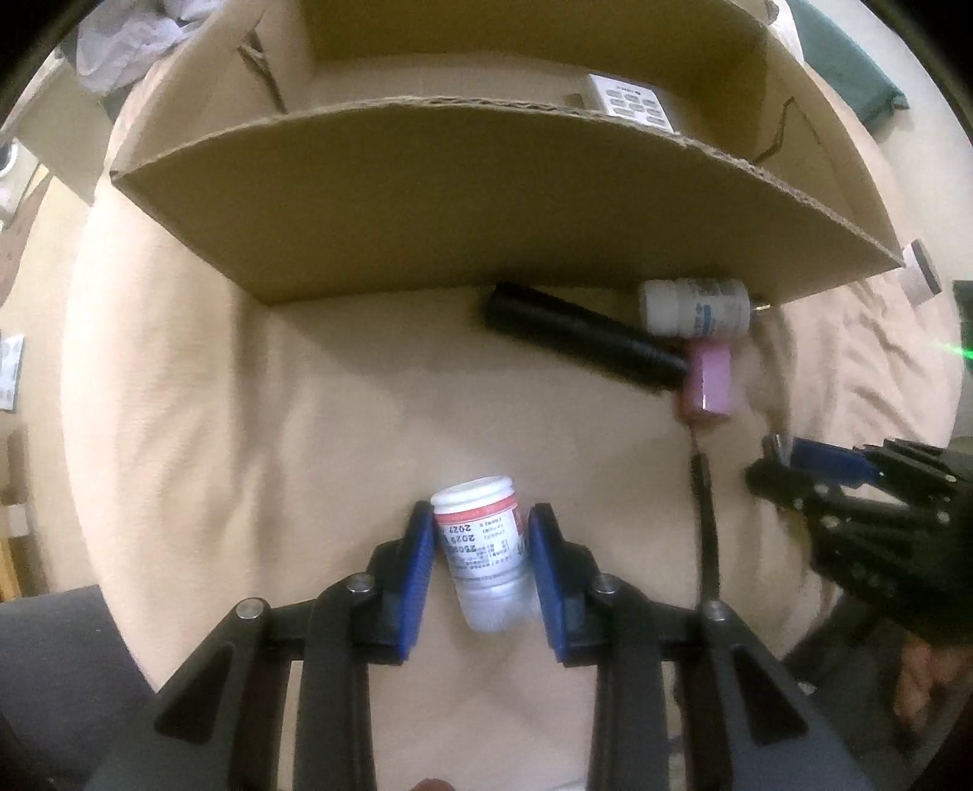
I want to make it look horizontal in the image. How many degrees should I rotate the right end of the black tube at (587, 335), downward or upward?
turn it 23 degrees upward
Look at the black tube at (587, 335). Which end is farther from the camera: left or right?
the right end
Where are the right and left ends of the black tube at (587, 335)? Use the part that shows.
(683, 379) and (488, 297)
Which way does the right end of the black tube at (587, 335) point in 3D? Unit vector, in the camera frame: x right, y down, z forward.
[0.94, 0.32, 0.12]
